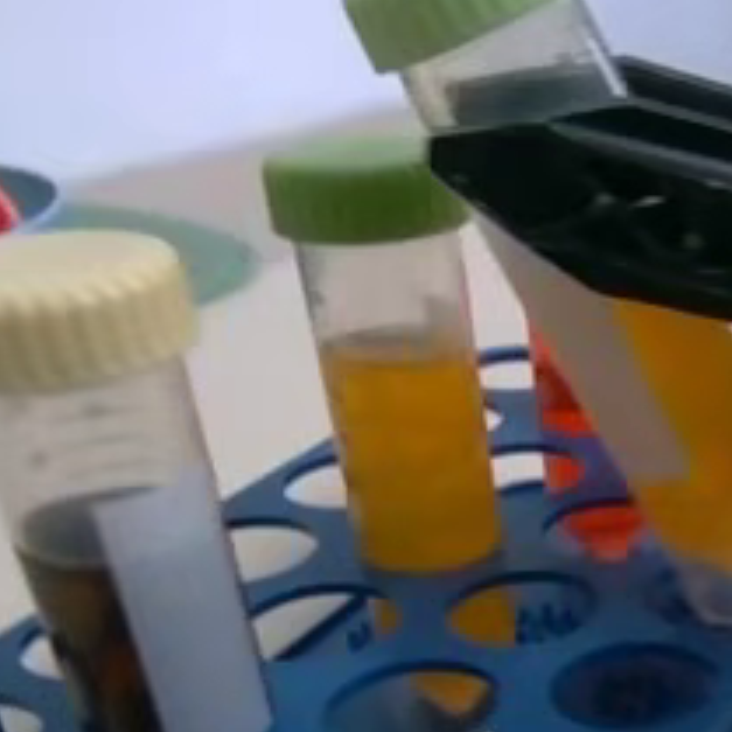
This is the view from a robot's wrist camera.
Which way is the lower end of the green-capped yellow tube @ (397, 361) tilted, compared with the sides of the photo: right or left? right
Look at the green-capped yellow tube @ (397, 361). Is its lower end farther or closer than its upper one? farther
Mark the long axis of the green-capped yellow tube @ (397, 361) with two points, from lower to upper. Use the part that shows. (436, 573) and (355, 134)
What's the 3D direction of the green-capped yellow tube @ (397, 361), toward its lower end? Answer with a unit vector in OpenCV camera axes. x=0.15, y=0.90, z=0.41
